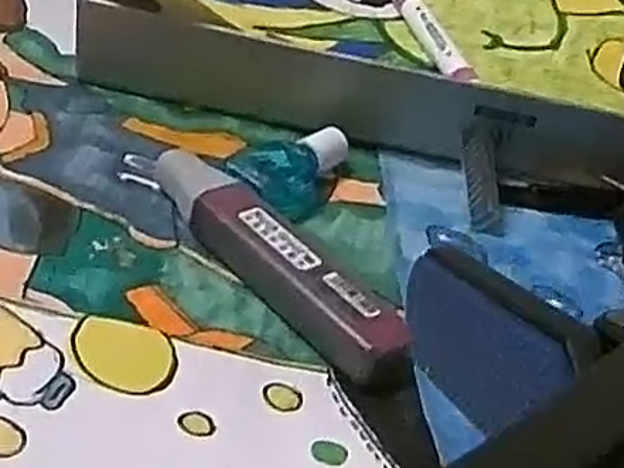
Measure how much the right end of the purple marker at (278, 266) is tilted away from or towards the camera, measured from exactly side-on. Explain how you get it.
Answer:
Ends: right (403, 377); left (154, 154)
Axis, left to right (right, down, forward): [0.62, 0.52, -0.59]
Result: towards the camera by 38°
